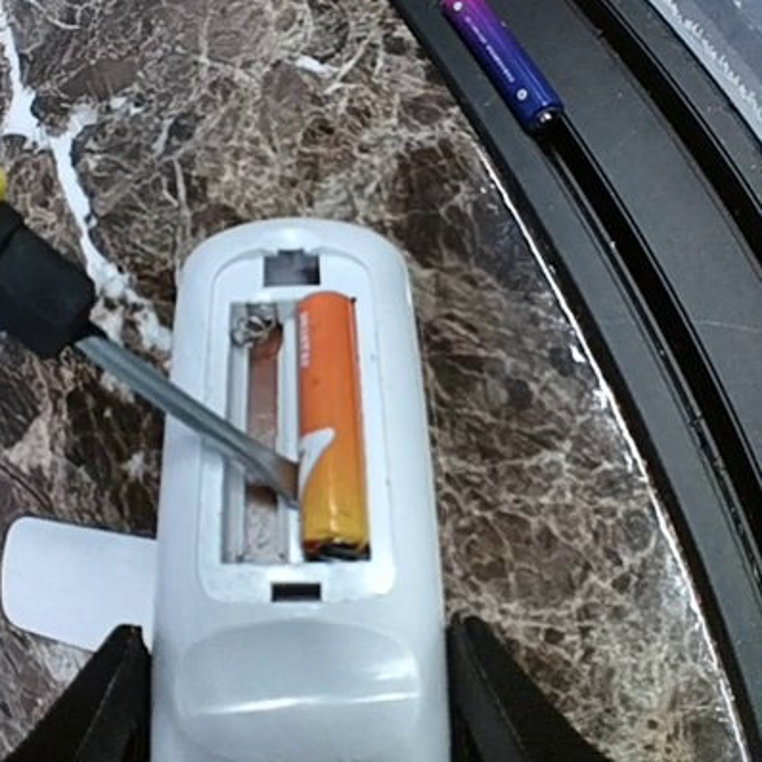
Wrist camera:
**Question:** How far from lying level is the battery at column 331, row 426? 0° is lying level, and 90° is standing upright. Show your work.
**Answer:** Ends: lower column 340, row 560; upper column 321, row 291
Axis, upper to lower (right, down, forward): [0.11, 0.88, -0.47]
Up: [-0.16, -0.19, -0.97]
Result: 15 deg.

